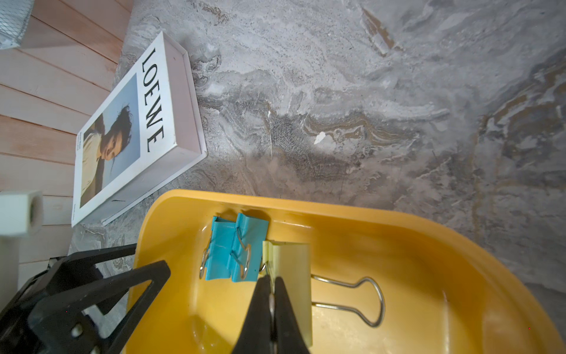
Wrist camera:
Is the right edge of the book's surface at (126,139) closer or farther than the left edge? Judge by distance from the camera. closer
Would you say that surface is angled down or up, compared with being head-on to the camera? up
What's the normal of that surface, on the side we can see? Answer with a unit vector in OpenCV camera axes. x=-0.46, y=-0.16, z=-0.88
